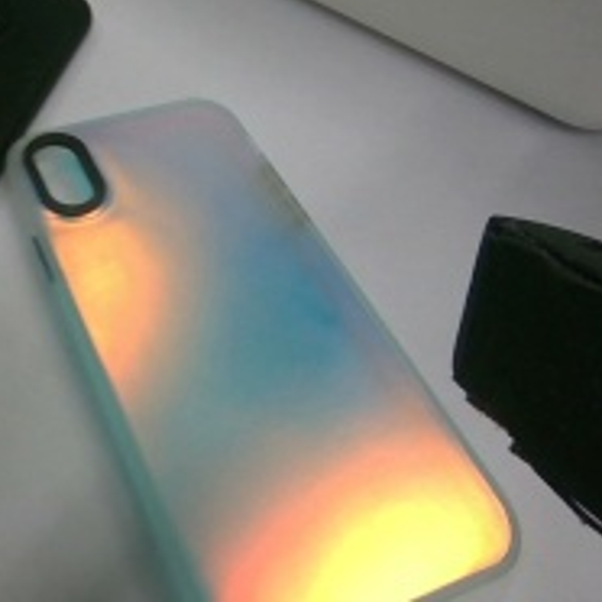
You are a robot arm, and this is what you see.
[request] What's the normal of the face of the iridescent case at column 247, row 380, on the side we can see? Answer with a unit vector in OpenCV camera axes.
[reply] (0.32, -0.53, -0.79)
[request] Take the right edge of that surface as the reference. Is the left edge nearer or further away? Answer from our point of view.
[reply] nearer
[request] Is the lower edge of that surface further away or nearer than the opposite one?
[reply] nearer
